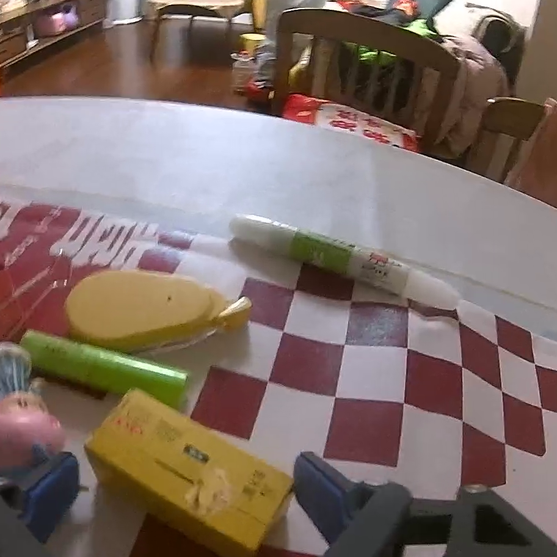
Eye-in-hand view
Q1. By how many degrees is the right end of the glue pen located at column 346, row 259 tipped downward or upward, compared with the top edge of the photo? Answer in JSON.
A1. {"direction": "down", "degrees": 20}

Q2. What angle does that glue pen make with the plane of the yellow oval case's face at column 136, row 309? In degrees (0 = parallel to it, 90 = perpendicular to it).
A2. 4 degrees

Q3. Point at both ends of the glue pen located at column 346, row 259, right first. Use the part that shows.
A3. column 458, row 303 and column 230, row 222

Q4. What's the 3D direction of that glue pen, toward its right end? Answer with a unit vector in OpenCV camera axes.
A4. (0.92, 0.32, -0.23)

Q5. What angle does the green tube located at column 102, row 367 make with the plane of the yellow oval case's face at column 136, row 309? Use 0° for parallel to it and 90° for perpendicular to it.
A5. 0 degrees

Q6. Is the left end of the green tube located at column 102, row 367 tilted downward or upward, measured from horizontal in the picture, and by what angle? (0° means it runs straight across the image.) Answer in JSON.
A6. {"direction": "up", "degrees": 14}

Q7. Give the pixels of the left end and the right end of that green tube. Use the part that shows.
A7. column 19, row 346 and column 186, row 388

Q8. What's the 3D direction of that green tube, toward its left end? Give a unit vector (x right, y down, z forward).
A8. (-0.98, -0.21, 0.02)

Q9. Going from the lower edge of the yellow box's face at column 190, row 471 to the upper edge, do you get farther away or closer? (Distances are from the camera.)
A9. Farther away

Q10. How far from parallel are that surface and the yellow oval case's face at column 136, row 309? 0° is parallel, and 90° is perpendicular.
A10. 2 degrees

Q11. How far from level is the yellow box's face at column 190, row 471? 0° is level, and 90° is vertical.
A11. 3 degrees

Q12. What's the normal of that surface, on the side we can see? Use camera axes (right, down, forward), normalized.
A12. (0.14, -0.70, -0.70)

